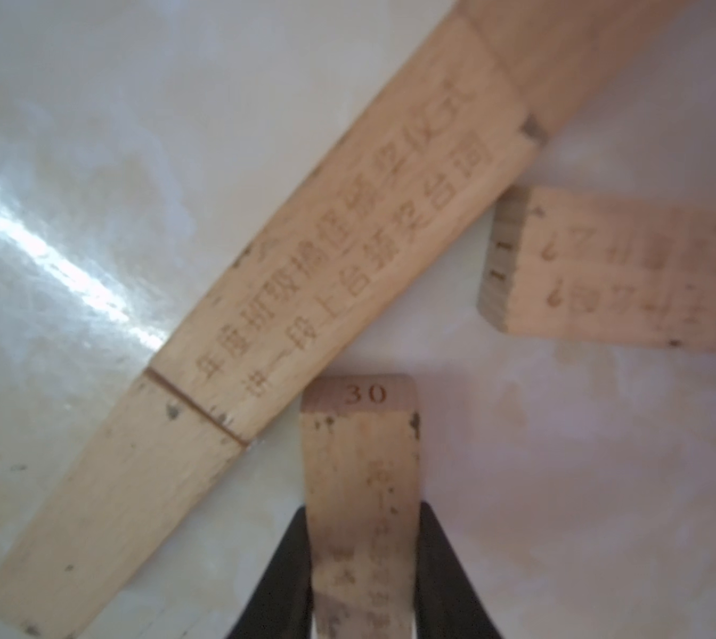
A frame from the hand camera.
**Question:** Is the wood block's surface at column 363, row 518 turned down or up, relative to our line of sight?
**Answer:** Down.

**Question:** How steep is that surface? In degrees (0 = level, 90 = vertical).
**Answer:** 3 degrees.

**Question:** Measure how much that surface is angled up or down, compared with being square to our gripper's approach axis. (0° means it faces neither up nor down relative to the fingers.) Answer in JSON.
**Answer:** {"direction": "up", "degrees": 11}

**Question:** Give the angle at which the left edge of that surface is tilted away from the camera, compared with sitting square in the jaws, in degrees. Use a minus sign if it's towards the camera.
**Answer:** -1

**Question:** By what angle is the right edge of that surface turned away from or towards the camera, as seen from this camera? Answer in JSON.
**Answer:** {"direction": "away", "degrees": 2}

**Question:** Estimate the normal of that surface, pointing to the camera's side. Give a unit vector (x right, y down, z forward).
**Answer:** [0.01, 0.27, -0.96]

